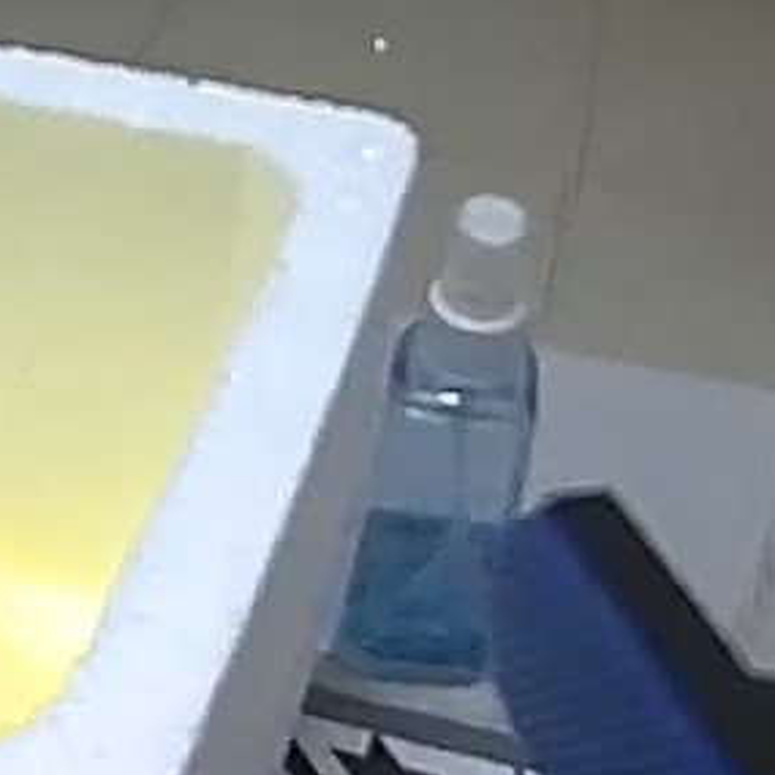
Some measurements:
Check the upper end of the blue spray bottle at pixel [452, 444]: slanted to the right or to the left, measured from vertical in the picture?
right
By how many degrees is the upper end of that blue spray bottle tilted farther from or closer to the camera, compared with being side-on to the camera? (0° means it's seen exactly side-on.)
closer by 34 degrees
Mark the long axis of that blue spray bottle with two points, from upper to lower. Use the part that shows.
[502, 197] and [392, 688]
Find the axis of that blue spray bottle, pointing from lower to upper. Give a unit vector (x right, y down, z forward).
[0.15, -0.83, -0.53]
